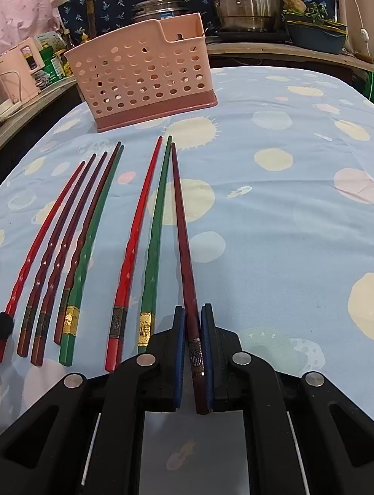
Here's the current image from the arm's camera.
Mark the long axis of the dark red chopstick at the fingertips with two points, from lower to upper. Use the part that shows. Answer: (x=204, y=414) and (x=173, y=142)
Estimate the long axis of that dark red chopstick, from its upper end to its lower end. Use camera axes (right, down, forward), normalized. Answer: (0.10, 0.79, -0.61)
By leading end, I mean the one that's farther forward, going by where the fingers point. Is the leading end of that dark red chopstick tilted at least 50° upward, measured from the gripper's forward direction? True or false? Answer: false
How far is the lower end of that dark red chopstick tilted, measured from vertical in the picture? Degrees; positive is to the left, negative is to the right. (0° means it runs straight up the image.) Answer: -7
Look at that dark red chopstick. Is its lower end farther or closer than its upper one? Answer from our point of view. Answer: closer
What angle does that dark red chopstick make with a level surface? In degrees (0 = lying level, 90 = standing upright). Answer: 1°
